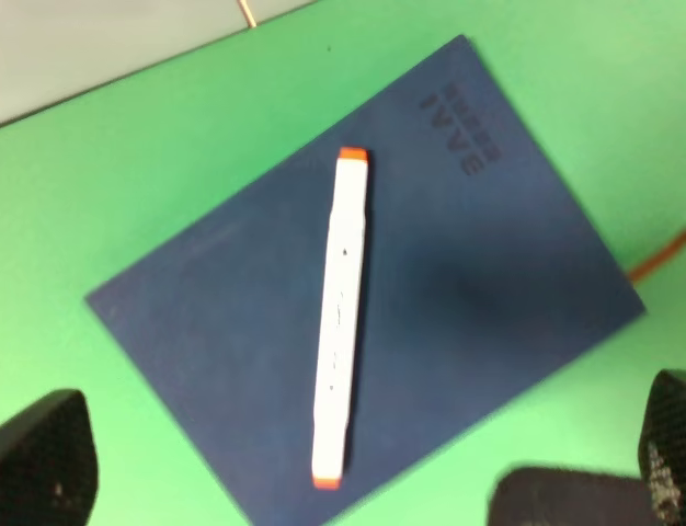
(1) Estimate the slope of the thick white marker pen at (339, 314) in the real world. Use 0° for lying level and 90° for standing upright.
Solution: 2 degrees
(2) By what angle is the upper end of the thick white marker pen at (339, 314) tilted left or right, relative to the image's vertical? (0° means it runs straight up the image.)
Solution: 5 degrees right
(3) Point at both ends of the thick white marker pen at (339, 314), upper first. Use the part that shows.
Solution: (353, 147) and (324, 489)
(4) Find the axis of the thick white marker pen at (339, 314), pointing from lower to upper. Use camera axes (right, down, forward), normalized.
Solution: x=0.08, y=-1.00, z=-0.01
